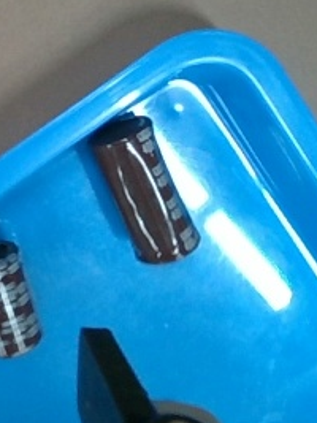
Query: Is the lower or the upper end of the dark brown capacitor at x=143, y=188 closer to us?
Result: the upper end
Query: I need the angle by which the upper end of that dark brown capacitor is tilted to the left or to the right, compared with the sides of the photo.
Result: to the left by 23 degrees
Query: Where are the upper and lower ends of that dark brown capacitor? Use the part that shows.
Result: x=114, y=120 and x=172, y=260
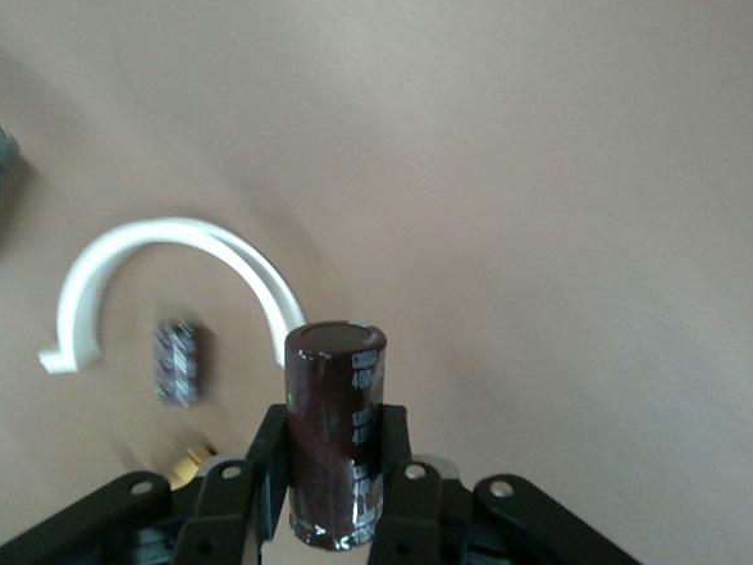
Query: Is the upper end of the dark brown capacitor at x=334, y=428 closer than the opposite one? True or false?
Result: true
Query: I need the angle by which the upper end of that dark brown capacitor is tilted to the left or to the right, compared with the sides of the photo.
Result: 0 degrees
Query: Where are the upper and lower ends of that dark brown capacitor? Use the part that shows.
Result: x=334, y=322 and x=334, y=550
